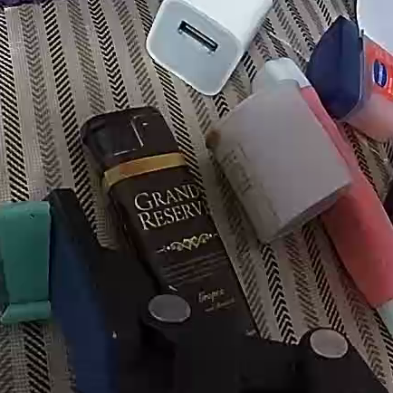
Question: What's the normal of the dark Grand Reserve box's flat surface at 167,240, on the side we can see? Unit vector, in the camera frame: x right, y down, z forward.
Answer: x=0.38, y=-0.45, z=-0.81

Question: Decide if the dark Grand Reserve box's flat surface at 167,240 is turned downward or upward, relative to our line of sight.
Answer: Upward

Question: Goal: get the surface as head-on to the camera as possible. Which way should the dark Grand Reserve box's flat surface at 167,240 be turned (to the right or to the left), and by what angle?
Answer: Turn it 22° to the left

